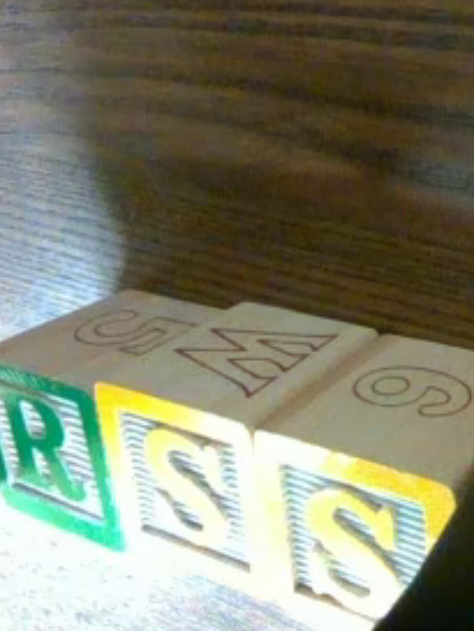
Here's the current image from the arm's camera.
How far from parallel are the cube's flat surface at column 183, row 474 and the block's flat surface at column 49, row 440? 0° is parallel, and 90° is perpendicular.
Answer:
1 degree
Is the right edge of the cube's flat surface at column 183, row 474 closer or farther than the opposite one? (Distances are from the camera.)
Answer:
Closer
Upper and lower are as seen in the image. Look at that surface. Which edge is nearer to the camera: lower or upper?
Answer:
Upper
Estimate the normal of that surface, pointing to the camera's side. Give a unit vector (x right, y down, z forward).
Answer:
[-0.68, 0.34, -0.65]
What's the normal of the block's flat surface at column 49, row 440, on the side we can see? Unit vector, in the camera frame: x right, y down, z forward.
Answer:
[-0.67, 0.35, -0.65]
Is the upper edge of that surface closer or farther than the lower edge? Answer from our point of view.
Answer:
Closer
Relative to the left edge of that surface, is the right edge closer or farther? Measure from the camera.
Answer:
Closer
